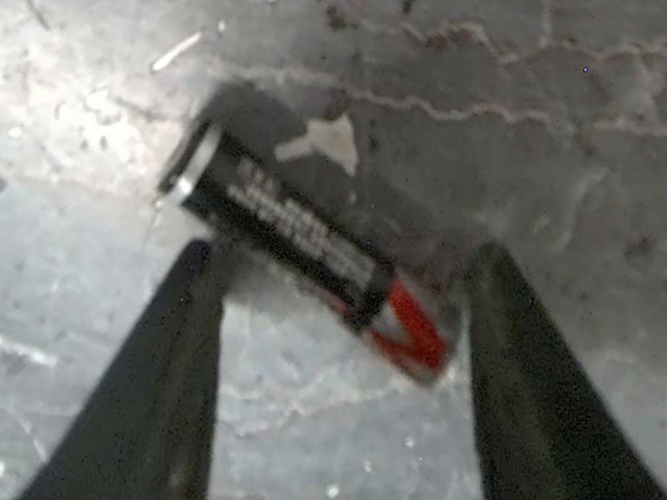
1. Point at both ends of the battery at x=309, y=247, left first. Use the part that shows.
x=180, y=146 and x=449, y=357
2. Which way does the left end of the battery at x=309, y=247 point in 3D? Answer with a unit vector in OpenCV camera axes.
x=-0.81, y=-0.54, z=-0.23
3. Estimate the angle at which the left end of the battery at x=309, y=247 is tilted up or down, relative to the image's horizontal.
Up by 38°.
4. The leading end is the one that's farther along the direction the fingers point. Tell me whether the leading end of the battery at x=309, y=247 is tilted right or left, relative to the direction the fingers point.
Left.
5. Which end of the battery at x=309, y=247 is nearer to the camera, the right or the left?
The left end.
